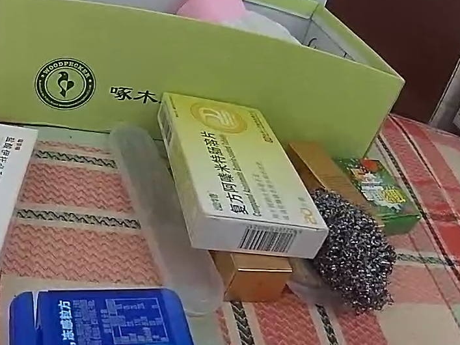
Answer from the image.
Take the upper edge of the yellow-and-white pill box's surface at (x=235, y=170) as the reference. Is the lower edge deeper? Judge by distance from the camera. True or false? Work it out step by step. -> Normal (right, down, forward): x=0.33, y=-0.80, z=-0.50
Result: False.
